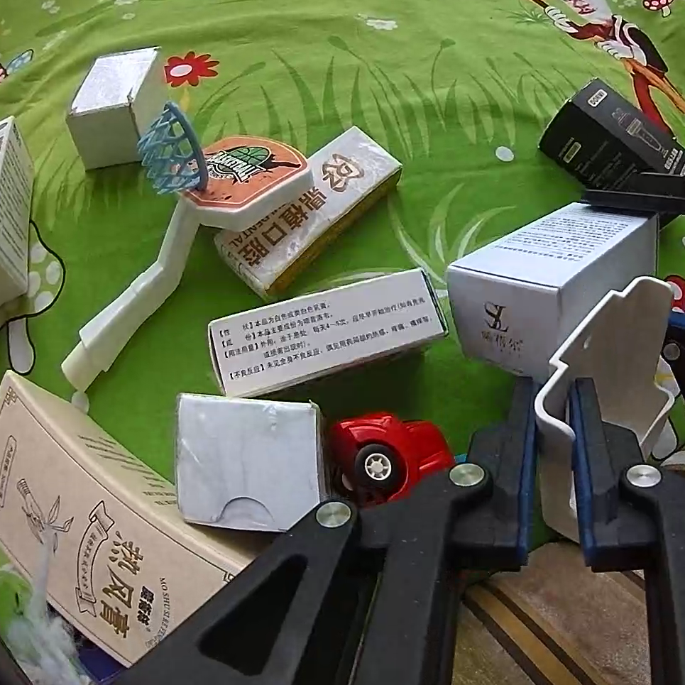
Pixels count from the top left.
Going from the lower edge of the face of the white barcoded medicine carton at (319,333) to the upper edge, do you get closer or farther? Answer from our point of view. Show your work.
Normal (right, down, forward): (0.02, -0.29, -0.96)
Result: Farther.

